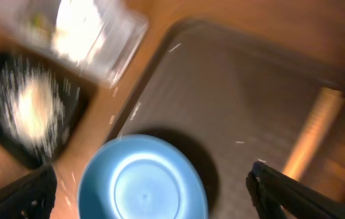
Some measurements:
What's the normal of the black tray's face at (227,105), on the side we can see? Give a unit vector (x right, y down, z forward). [-0.16, -0.15, -0.98]
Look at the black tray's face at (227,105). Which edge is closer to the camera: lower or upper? lower
